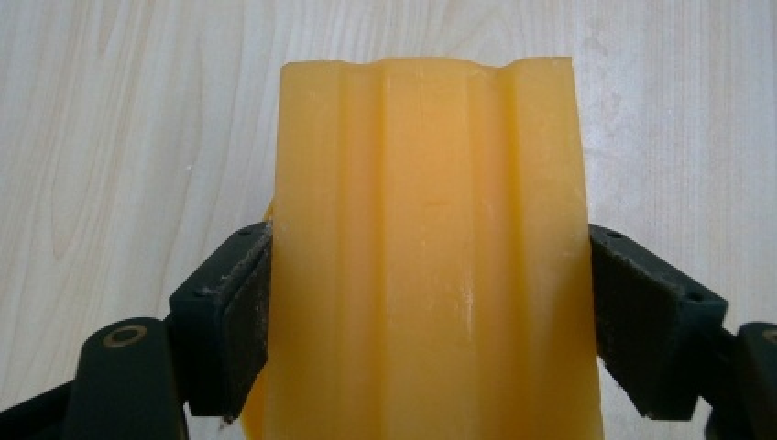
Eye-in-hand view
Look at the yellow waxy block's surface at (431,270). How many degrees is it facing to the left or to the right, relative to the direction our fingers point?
to the left by 1°
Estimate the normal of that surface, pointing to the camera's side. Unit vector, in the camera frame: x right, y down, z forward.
[-0.01, -0.16, -0.99]
